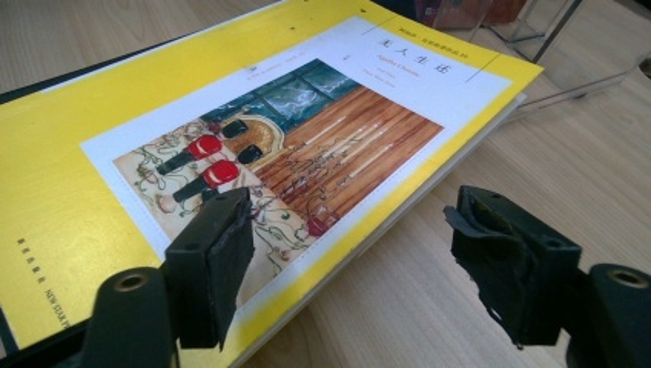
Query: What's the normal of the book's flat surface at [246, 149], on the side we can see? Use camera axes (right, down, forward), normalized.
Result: x=0.03, y=-0.56, z=-0.83
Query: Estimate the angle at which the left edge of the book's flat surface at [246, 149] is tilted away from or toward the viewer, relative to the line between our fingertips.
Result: 1° toward.
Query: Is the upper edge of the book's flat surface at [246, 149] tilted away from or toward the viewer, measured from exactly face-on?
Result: Away.
